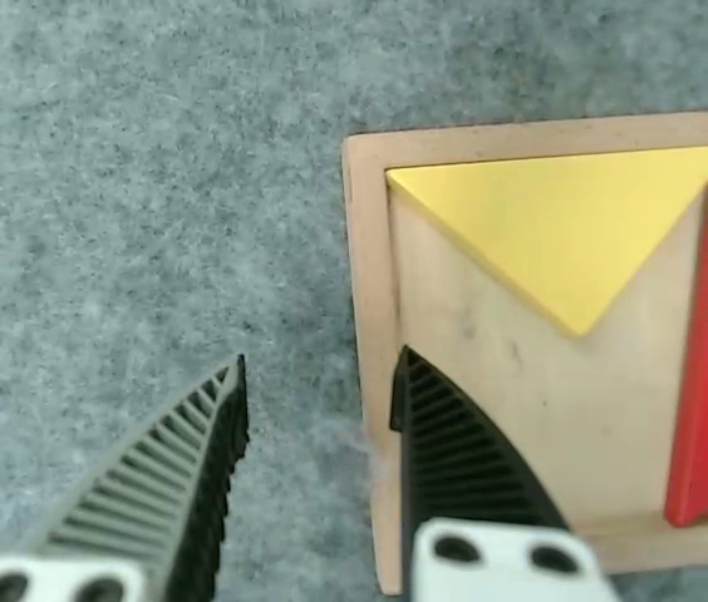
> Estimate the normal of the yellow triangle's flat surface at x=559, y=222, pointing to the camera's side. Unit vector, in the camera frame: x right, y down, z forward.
[0.11, -0.06, -0.99]
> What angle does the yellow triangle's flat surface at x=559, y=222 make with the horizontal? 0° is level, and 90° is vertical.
1 deg.
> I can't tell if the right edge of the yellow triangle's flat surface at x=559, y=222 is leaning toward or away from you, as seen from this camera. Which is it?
Away.
